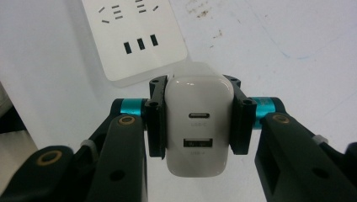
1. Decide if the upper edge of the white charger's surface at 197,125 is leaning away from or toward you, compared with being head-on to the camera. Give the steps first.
Normal (right, down, forward): [-0.04, 0.27, -0.96]
Result: Toward me.
